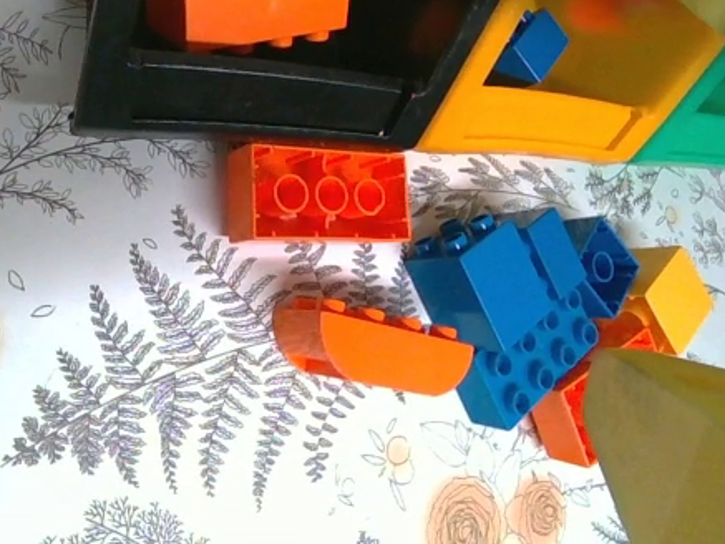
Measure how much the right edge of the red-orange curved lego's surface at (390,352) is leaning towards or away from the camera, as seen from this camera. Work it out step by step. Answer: Normal (right, down, forward): x=0.57, y=-0.01, z=-0.82
Result: 37 degrees away.
